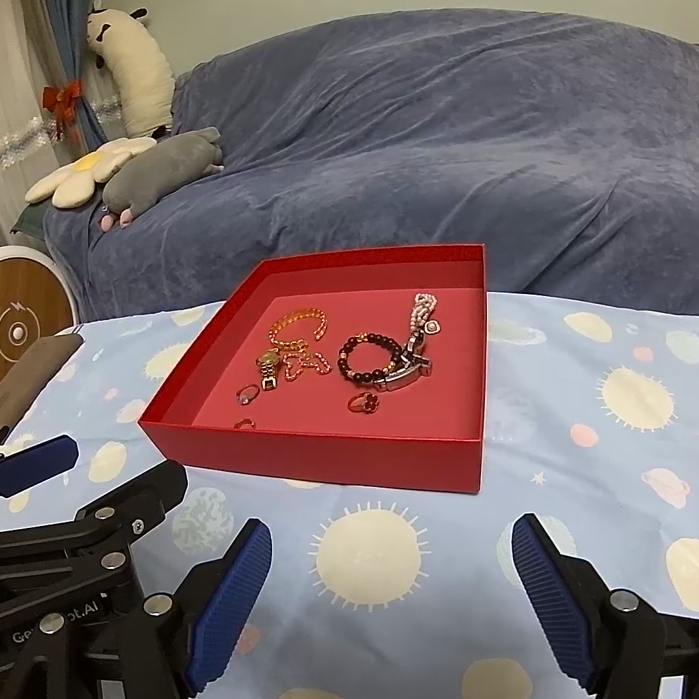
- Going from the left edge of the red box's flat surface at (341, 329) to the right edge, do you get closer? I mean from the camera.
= yep
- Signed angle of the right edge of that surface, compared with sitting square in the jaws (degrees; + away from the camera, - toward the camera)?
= -9
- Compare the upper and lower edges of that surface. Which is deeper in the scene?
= the upper edge
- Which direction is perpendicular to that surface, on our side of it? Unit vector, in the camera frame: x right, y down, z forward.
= [-0.22, -0.77, -0.60]
